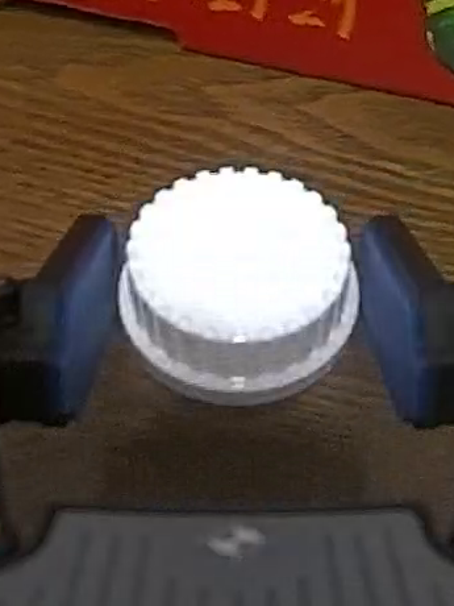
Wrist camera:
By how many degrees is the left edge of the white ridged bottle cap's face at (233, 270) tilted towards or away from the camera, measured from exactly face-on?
1° away
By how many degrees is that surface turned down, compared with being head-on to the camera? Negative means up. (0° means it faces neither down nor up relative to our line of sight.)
-39
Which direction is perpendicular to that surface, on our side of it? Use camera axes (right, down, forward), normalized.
x=-0.02, y=-0.60, z=-0.80
